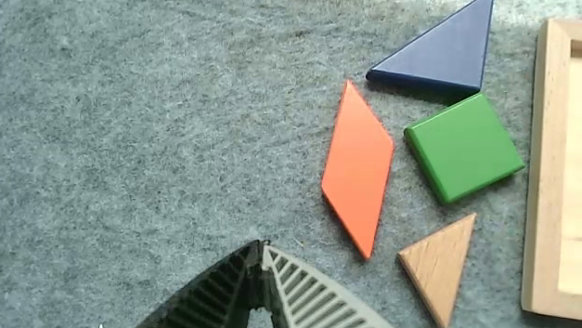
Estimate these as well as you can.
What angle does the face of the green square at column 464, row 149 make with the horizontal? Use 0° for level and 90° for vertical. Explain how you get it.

Normal (right, down, forward): [-0.06, -0.22, -0.97]
Up: [-0.06, -0.22, -0.97]
Result: 0 degrees.

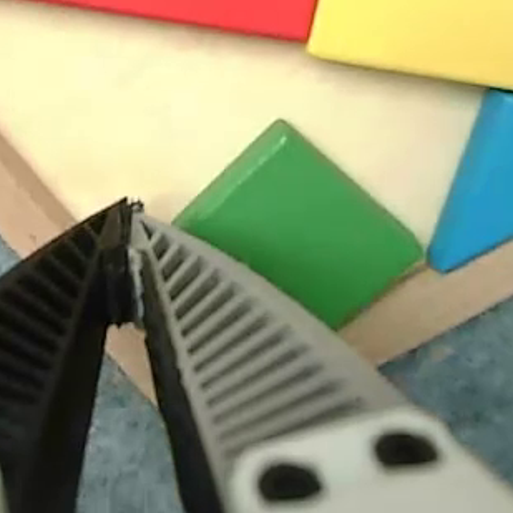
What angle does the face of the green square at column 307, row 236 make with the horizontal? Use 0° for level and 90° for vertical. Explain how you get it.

Normal (right, down, forward): [0.10, 0.50, -0.86]
Up: [0.08, 0.52, -0.85]
Result: 2 degrees.

